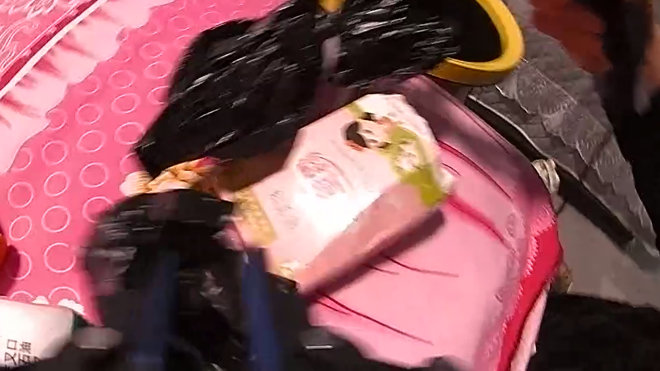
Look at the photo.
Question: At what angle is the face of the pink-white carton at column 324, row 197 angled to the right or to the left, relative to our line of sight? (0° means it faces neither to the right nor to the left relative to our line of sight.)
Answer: Left by 2°.

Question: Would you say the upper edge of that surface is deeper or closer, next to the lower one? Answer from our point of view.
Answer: Deeper.

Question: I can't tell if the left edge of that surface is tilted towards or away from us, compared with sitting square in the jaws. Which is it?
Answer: Away.

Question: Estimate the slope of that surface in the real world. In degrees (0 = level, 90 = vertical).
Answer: 24°.

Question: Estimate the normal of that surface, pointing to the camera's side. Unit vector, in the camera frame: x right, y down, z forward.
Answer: x=-0.02, y=-0.24, z=-0.97

